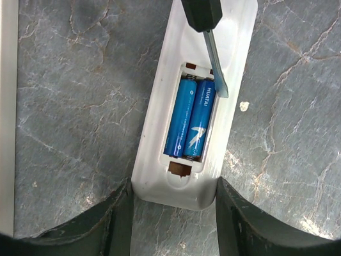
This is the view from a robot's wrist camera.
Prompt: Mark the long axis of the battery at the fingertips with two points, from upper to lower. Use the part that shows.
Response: (190, 74) and (172, 156)

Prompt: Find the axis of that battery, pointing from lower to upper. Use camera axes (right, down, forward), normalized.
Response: (0.22, -0.97, 0.09)

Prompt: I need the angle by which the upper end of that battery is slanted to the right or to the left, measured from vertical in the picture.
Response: Right by 12 deg.

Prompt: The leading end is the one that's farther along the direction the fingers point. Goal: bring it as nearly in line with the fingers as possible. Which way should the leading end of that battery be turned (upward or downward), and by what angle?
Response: Turn it down by 41 deg.

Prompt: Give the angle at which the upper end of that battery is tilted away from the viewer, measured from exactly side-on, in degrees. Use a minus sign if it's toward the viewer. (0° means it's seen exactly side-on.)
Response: 8

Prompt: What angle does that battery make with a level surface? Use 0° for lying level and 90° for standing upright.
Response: 0 deg.

